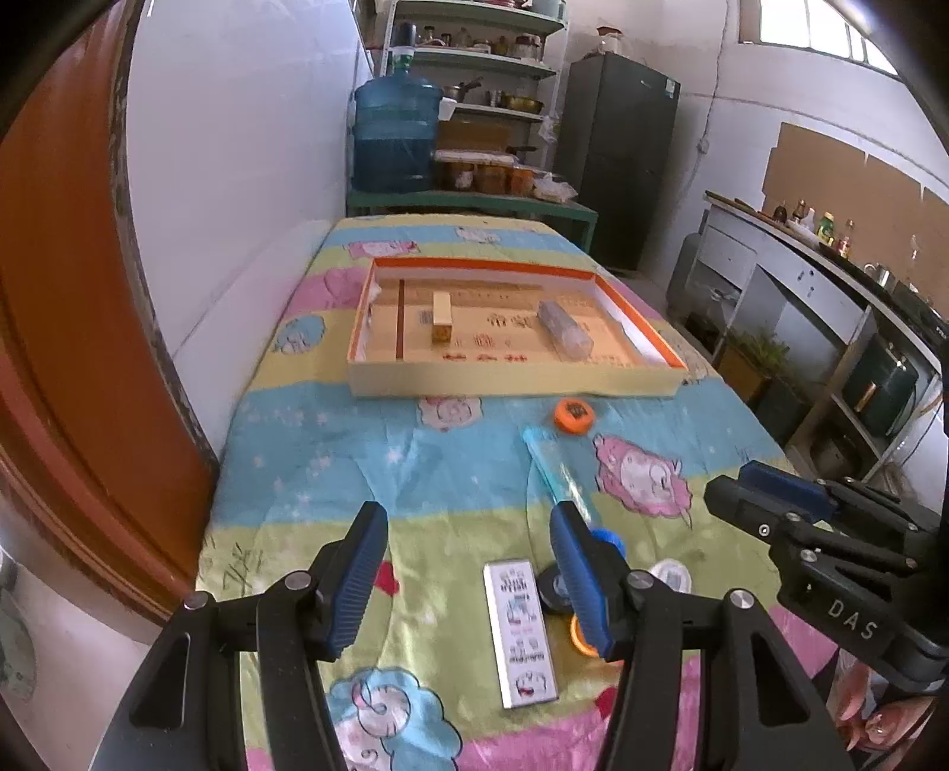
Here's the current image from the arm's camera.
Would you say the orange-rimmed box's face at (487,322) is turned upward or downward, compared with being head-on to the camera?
up
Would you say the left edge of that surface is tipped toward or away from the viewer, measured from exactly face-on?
toward
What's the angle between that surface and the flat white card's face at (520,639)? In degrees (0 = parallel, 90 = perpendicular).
1°
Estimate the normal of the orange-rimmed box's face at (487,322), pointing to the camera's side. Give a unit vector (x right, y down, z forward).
x=0.12, y=-0.77, z=-0.63
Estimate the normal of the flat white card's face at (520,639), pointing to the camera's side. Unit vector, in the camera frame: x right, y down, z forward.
x=0.10, y=-0.78, z=-0.62
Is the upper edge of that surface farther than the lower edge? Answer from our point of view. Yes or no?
yes
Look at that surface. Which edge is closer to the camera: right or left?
left
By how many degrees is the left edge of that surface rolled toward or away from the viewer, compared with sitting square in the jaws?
toward by 4°
